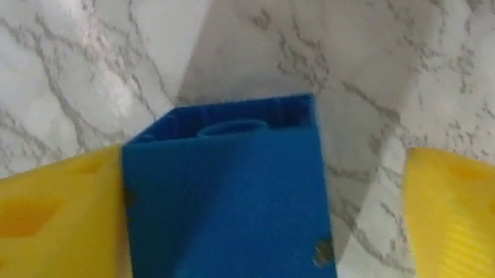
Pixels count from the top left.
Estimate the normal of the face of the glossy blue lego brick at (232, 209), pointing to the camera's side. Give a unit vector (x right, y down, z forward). [-0.09, 0.32, -0.94]
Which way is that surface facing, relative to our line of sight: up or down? Down
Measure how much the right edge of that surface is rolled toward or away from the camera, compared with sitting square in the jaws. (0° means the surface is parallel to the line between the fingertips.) Toward by 2 degrees
